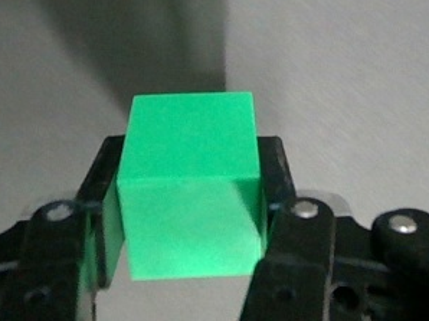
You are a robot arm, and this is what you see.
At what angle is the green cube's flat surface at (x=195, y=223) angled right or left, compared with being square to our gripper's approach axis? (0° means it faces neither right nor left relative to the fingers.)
4° right
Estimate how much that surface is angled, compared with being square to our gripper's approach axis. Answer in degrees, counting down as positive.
17
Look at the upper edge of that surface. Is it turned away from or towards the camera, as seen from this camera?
towards
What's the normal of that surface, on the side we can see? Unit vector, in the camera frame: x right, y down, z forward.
[0.04, 0.63, -0.77]
